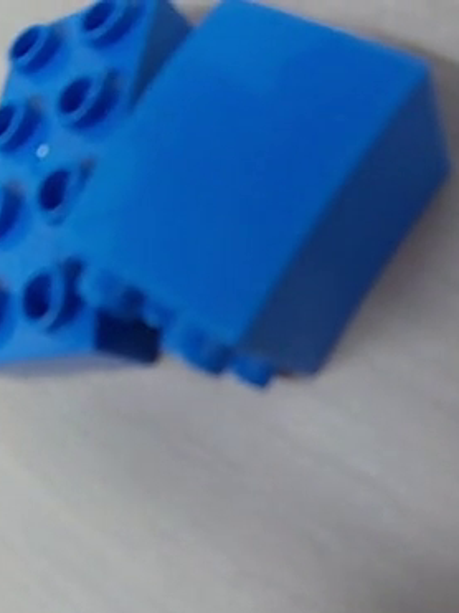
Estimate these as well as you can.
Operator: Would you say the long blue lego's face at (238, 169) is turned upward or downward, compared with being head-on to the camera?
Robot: Upward.
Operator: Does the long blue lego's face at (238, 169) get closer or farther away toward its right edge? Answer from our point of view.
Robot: Closer.
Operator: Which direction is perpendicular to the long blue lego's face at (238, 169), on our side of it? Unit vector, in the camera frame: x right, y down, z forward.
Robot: x=-0.39, y=-0.20, z=-0.90
